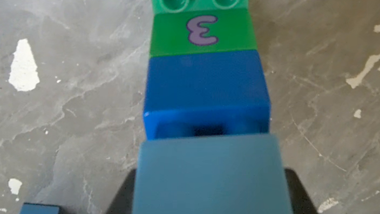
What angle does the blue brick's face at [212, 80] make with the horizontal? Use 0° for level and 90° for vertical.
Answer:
85 degrees
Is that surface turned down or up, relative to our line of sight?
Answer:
up
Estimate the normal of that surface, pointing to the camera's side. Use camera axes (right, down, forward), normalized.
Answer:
x=-0.04, y=-0.60, z=-0.80
